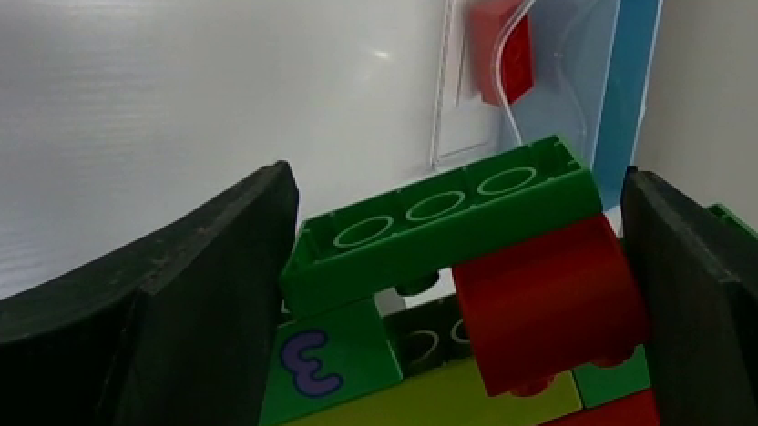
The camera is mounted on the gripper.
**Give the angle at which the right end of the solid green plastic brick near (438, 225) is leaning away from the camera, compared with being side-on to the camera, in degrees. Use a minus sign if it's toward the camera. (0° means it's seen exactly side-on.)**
-6

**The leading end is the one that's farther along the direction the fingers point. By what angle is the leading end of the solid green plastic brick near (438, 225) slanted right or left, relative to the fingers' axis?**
right by 74°

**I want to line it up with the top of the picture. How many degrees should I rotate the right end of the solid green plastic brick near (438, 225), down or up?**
turn it down by 20°

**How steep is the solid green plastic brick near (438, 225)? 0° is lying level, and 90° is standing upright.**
43°

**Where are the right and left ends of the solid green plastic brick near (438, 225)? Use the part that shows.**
(589, 170) and (279, 283)

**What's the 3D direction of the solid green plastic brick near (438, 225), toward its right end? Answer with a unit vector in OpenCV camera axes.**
x=0.93, y=-0.33, z=-0.16

